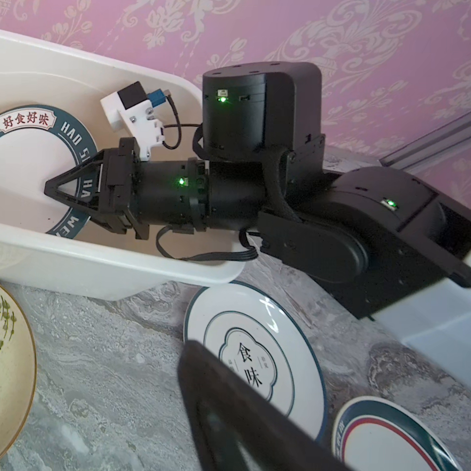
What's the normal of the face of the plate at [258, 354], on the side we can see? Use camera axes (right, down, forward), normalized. [0.62, -0.39, -0.68]
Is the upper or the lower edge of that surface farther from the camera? the upper edge
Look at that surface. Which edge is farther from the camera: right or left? the right edge
